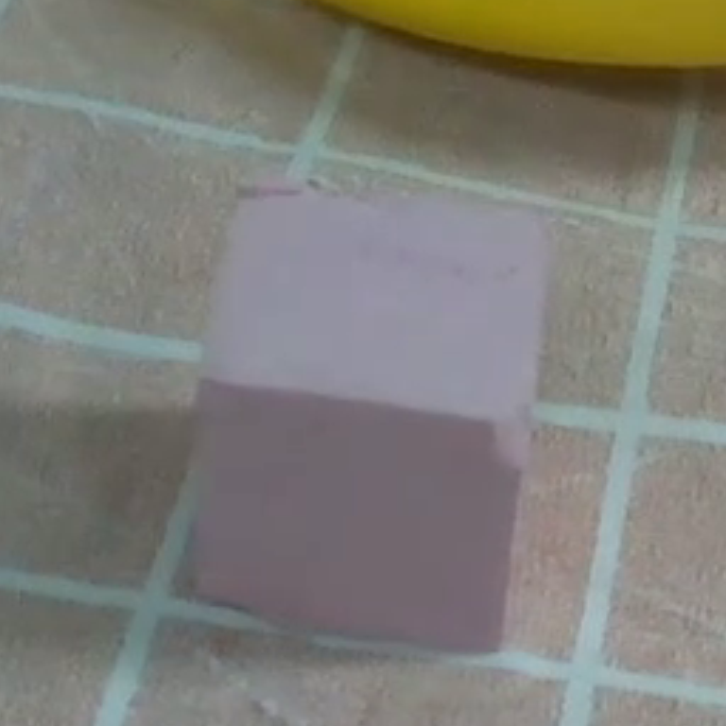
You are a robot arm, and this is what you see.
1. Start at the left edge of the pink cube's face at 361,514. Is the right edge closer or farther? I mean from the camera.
closer
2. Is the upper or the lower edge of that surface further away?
lower
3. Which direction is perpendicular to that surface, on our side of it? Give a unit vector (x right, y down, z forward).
x=-0.18, y=0.64, z=-0.74
